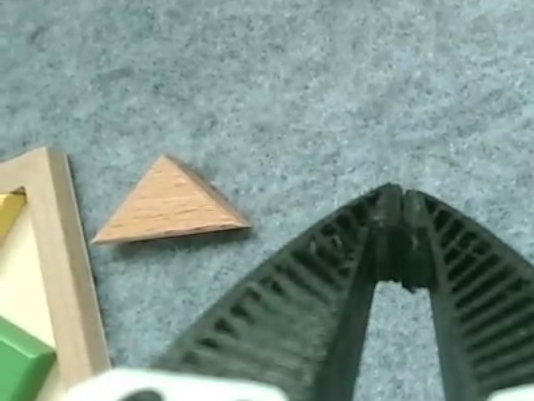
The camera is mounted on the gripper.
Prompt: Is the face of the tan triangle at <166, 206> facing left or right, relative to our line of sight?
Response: left

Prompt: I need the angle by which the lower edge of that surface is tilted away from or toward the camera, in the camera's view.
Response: 4° toward

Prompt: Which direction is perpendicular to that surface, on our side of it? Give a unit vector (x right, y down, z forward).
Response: (-0.37, -0.05, -0.93)

